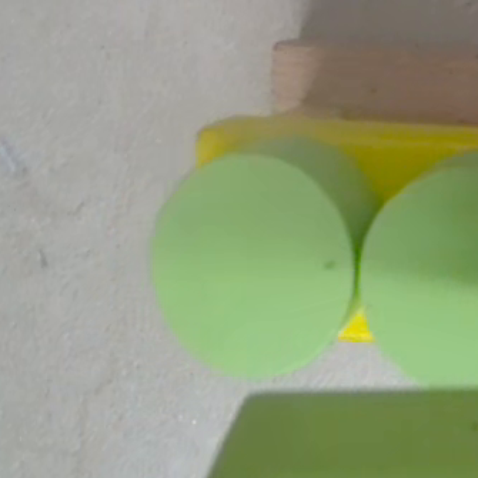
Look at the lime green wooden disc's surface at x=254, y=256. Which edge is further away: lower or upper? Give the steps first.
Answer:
Normal (right, down, forward): [-0.41, 0.23, -0.88]
Result: Lower.
